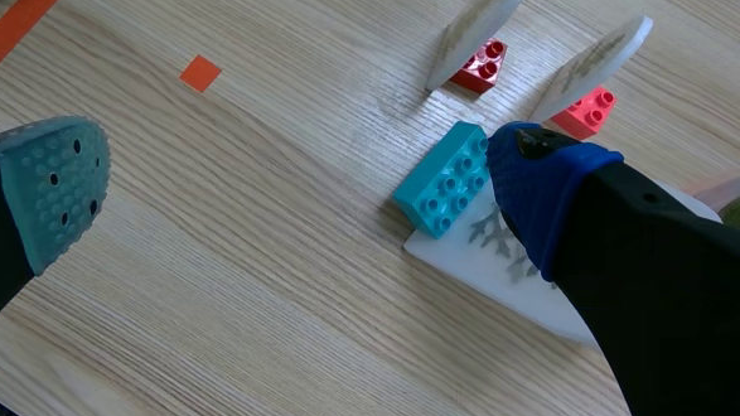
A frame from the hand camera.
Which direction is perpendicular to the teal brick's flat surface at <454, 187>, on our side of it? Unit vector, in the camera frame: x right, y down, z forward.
[0.42, 0.16, -0.89]
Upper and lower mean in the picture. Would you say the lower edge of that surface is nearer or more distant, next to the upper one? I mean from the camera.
More distant
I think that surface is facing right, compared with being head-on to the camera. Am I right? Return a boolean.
True
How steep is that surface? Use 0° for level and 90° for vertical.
22°
